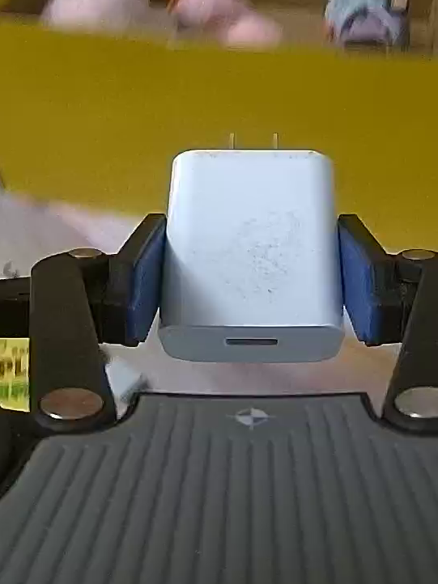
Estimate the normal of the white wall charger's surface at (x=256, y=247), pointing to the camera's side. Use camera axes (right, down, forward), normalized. (-0.13, -0.39, -0.91)
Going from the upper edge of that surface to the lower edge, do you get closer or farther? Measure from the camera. closer
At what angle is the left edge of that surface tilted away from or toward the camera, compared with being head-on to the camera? 5 degrees away
